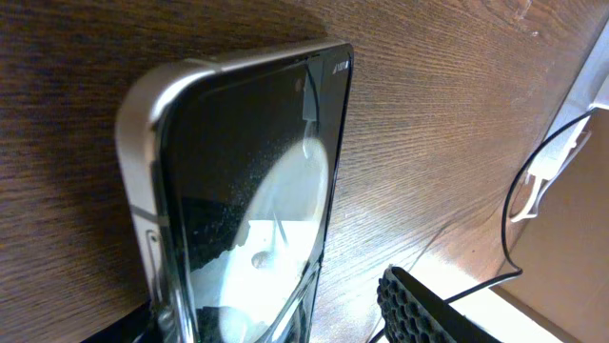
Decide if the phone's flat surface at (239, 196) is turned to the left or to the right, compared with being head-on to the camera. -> right
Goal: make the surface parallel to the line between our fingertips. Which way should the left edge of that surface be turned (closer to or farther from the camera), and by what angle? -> turn it 54° farther from the camera
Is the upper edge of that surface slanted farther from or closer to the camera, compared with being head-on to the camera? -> closer
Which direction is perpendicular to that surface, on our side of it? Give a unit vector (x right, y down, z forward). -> x=0.80, y=0.31, z=-0.51
